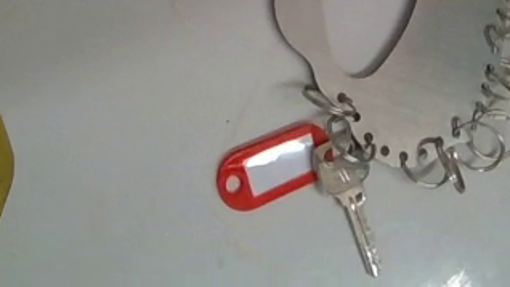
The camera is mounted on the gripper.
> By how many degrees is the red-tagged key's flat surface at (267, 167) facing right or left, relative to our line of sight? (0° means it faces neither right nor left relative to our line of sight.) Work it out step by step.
Normal (right, down, forward): x=0.35, y=0.01, z=-0.93
Result: Right by 22 degrees.
